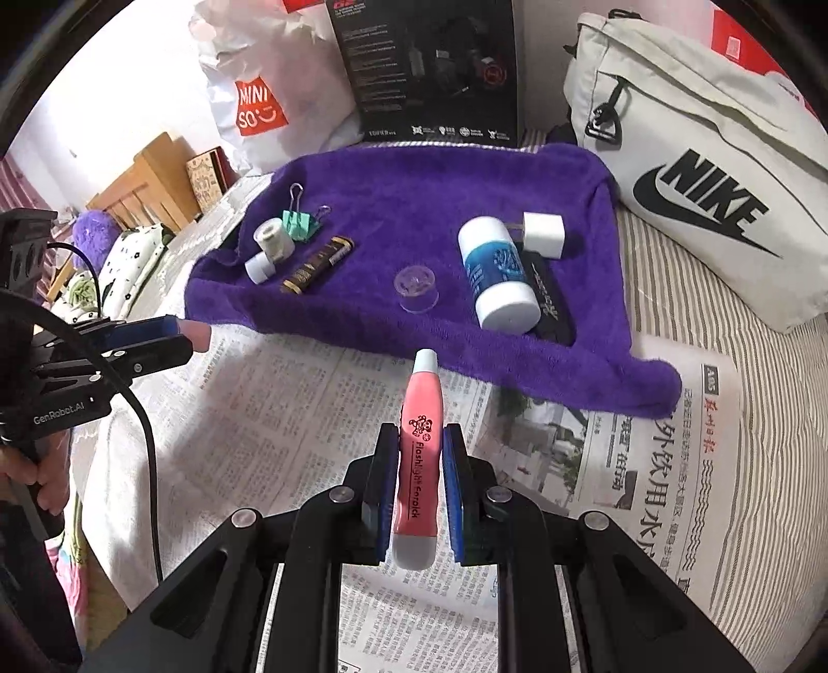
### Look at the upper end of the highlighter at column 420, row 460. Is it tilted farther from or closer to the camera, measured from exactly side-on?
Farther

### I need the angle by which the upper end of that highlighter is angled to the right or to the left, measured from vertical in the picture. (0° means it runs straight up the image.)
Right by 4°

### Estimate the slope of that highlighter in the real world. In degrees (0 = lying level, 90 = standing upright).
1°

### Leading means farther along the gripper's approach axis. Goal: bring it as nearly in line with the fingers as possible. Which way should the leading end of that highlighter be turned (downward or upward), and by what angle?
Turn it down by 45°

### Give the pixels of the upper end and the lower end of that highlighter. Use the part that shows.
column 427, row 349 and column 413, row 570

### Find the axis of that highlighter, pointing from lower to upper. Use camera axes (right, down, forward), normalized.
(0.07, -0.84, 0.54)

